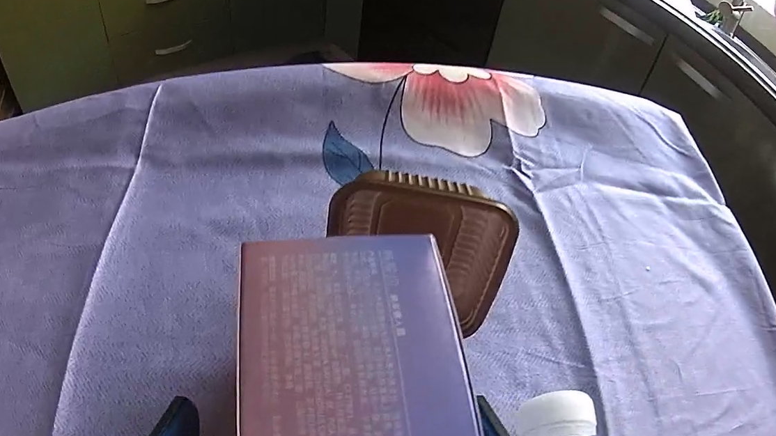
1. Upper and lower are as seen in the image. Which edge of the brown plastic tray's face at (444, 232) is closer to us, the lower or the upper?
The upper edge
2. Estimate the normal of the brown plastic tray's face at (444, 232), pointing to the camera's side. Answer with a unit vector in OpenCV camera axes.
x=-0.02, y=0.51, z=-0.86
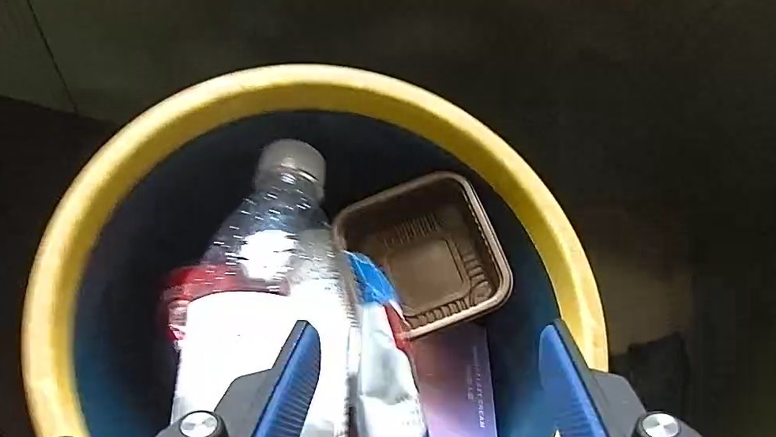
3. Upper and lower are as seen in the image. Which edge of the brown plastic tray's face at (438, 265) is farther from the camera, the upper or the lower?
The upper edge
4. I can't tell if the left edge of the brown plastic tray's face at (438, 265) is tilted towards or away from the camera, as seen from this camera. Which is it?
Away from the camera
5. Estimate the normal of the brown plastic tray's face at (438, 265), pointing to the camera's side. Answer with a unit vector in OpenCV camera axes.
x=-0.24, y=-0.33, z=-0.91
